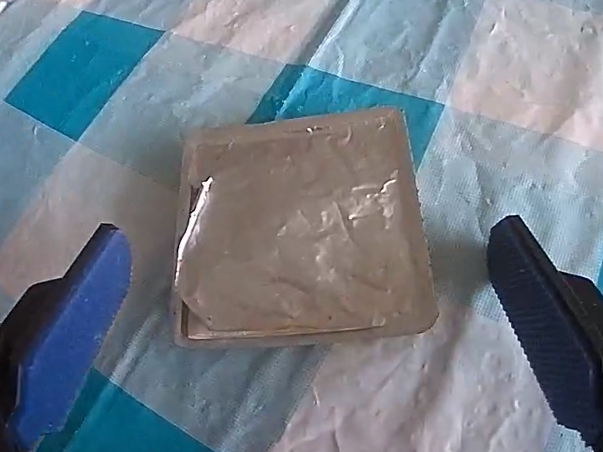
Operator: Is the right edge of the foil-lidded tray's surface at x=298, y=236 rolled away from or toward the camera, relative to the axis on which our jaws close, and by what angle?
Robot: Toward by 8°.
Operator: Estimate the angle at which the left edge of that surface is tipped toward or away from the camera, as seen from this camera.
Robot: Away by 9°.
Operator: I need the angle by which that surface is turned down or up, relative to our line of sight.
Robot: Up by 22°.
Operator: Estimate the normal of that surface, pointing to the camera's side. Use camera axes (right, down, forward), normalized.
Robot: x=-0.14, y=-0.39, z=-0.91
